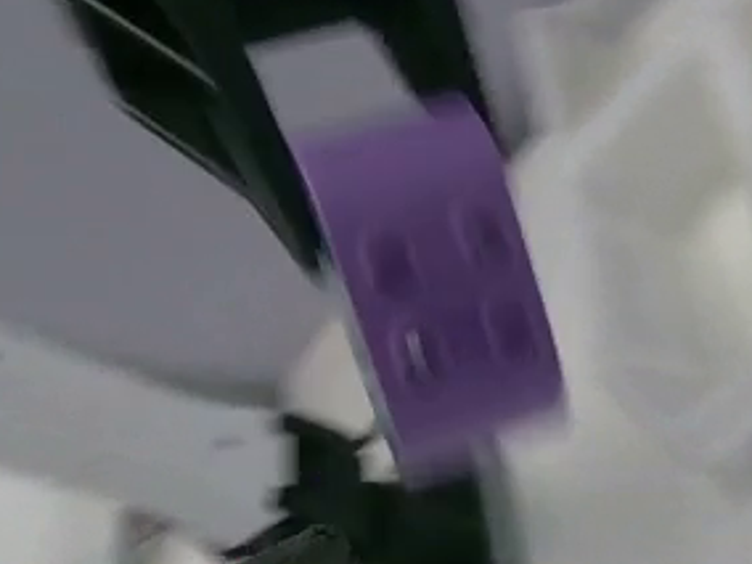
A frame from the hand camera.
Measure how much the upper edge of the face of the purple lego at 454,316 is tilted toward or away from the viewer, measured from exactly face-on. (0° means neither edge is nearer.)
6 degrees toward
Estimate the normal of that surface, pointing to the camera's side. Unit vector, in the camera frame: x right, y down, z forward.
[0.06, 0.07, -1.00]
